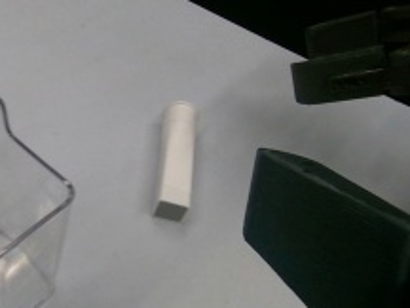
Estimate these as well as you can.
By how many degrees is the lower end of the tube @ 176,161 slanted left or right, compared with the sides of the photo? 3° left.
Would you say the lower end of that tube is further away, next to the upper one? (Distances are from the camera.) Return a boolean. False
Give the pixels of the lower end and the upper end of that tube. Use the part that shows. 173,220 and 180,101
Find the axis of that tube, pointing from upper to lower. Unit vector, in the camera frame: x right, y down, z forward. (0.00, 0.76, -0.65)
